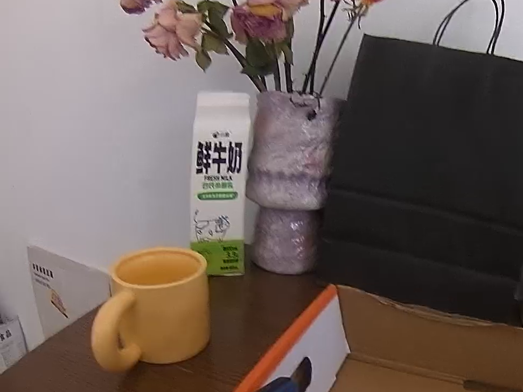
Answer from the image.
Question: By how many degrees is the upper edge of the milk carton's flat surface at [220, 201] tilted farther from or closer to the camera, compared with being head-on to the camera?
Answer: 12° closer to the camera

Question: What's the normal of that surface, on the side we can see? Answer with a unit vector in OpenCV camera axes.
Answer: (0.15, 0.20, -0.97)

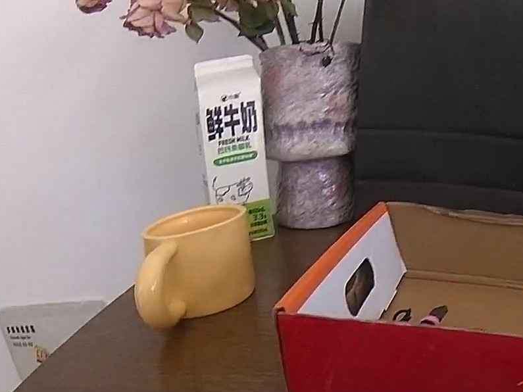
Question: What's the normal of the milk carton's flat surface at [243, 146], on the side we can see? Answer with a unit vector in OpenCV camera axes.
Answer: (0.20, 0.15, -0.97)

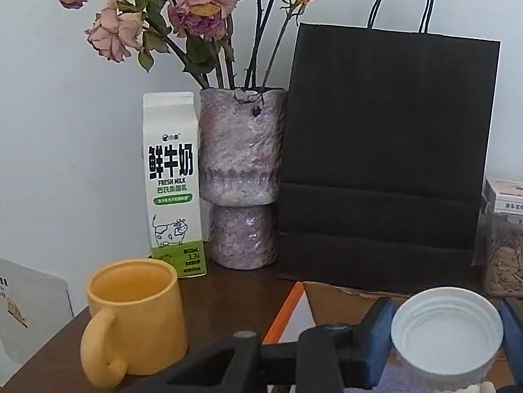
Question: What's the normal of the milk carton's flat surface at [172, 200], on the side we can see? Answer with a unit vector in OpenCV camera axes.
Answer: (0.31, 0.23, -0.92)

